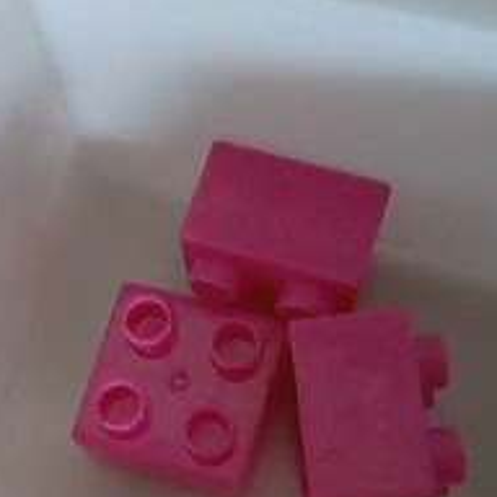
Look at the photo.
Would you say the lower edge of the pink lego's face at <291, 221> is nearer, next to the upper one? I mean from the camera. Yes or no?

yes

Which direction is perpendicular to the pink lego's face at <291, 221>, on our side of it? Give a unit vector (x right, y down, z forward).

x=-0.03, y=-0.34, z=-0.94

